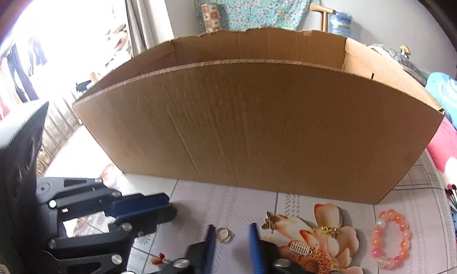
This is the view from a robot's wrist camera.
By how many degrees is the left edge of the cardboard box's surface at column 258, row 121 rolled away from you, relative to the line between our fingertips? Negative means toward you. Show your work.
Normal (right, down, forward): x=-0.24, y=0.69, z=-0.68
Line between the fingertips: x=1.00, y=0.00, z=-0.03
Result: 13
